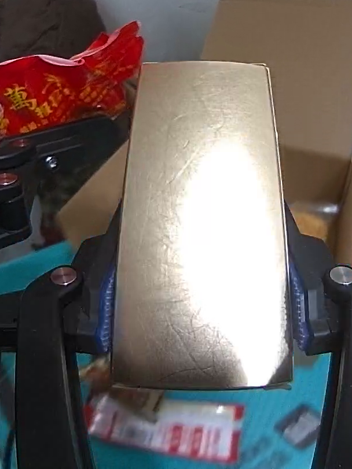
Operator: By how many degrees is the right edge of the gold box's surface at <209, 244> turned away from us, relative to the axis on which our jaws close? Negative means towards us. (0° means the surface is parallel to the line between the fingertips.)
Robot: 1
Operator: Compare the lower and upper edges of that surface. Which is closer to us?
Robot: The lower edge.
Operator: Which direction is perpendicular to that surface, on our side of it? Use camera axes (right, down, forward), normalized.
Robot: x=-0.06, y=-0.26, z=-0.96
